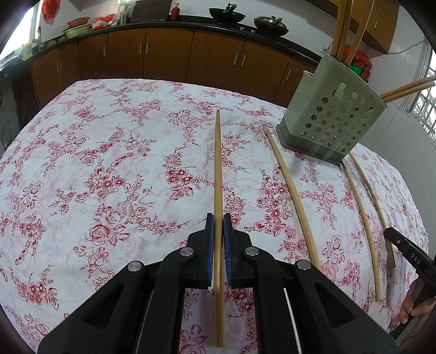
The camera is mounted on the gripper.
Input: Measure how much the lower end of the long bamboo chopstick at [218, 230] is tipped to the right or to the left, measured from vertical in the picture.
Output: 0°.
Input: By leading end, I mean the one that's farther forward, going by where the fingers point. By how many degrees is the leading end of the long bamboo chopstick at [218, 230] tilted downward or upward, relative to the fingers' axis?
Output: 36° upward.
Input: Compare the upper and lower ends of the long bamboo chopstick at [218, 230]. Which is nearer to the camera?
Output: The lower end.
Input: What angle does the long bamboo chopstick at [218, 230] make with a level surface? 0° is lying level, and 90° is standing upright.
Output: 0°.
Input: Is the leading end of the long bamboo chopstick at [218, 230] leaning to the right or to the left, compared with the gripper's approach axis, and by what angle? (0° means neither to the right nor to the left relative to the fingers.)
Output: 0°.
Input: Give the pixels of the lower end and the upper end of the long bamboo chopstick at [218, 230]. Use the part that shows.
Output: [219, 347] and [217, 109]
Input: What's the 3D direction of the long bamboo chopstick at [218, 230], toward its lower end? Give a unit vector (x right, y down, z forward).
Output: [0.00, 0.78, -0.62]
